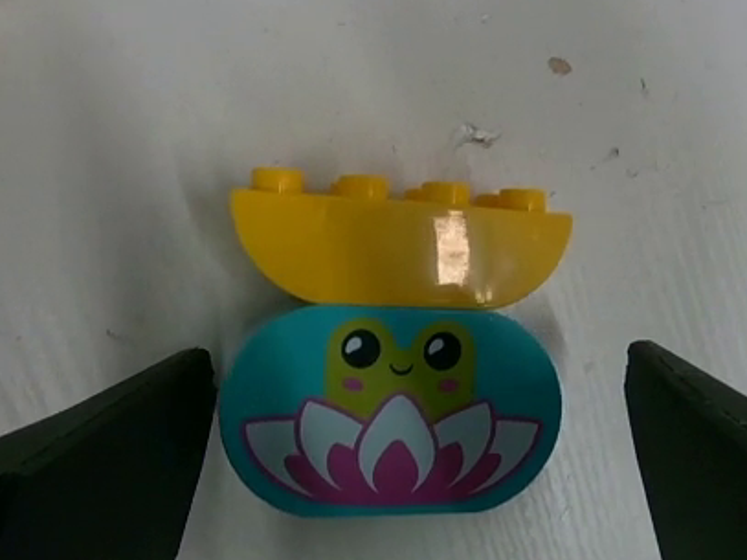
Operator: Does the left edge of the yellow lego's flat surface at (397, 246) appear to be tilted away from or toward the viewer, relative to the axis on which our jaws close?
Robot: toward
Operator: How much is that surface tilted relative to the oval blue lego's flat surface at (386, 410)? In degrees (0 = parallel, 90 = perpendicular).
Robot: 0°
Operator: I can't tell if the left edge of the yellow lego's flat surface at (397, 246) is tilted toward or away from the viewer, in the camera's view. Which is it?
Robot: toward
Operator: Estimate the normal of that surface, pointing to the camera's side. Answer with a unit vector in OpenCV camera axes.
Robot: x=0.14, y=0.03, z=-0.99
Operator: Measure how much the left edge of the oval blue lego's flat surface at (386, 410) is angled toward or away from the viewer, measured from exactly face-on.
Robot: 9° toward
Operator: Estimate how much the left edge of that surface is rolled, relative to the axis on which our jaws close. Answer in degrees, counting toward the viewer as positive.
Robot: 14
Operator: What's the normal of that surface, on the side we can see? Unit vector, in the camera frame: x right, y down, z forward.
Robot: x=0.14, y=0.03, z=-0.99
